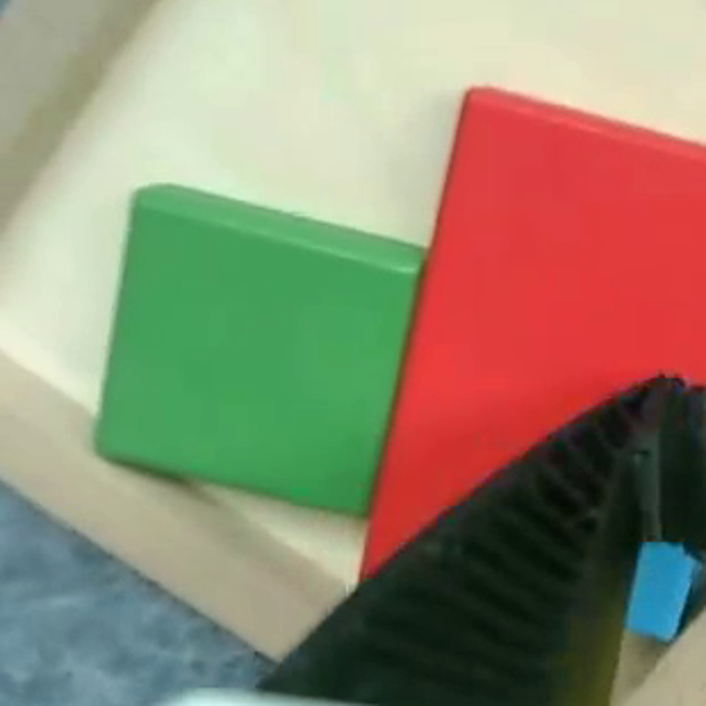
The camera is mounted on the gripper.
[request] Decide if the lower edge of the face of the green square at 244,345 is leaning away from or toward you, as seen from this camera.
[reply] away from me
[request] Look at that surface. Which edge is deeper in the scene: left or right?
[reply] the left edge
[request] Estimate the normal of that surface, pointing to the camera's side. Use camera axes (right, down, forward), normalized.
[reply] [-0.37, 0.30, -0.88]
